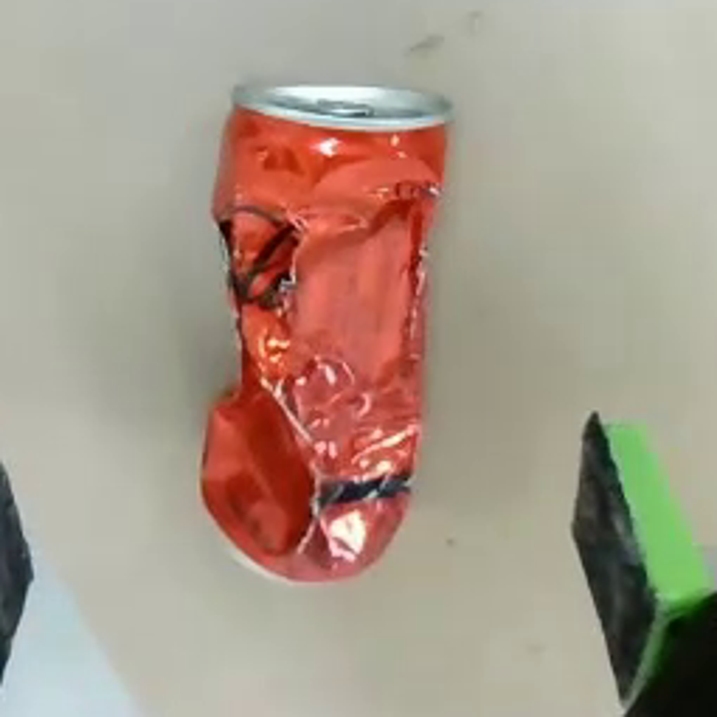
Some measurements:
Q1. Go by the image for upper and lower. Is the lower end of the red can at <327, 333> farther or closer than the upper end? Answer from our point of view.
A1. Farther

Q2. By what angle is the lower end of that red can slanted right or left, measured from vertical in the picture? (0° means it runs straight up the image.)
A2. 6 degrees left

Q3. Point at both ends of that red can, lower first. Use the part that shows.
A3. <297, 580> and <349, 85>

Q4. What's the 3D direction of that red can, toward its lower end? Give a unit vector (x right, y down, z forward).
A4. (-0.10, 0.85, 0.51)

